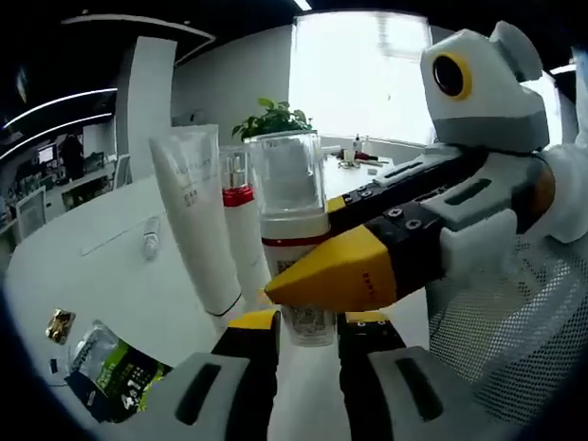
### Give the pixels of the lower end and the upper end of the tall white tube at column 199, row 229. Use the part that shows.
column 234, row 327 and column 183, row 126

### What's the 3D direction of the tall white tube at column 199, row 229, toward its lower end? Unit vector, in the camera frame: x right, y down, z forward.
x=0.04, y=0.91, z=0.42

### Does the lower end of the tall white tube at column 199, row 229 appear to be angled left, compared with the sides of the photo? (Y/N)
N

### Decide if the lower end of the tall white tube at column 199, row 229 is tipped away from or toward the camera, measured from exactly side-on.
Away.

